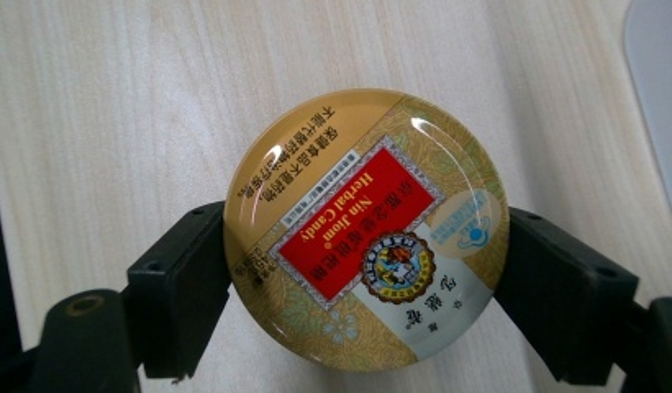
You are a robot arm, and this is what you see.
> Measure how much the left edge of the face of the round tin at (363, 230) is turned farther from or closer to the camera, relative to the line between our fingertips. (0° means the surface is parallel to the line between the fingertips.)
2° farther
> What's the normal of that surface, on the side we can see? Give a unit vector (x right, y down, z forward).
(0.01, 0.05, -1.00)
